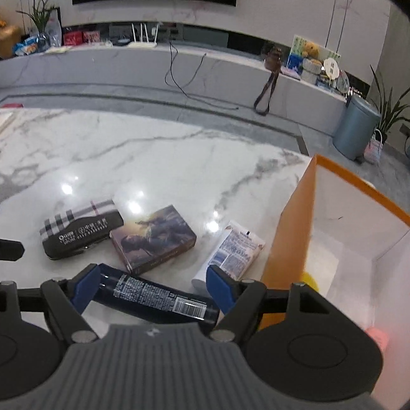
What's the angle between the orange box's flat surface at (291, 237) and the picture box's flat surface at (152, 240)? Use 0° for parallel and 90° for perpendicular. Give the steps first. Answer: Normal (right, down, forward): x=-0.91, y=-0.40, z=0.12
Other normal: x=0.19, y=-0.64, z=-0.75
Result: 90°
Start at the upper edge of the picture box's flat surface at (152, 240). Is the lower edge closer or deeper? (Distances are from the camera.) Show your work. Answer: Normal (right, down, forward): x=0.19, y=-0.64, z=-0.75
Result: closer
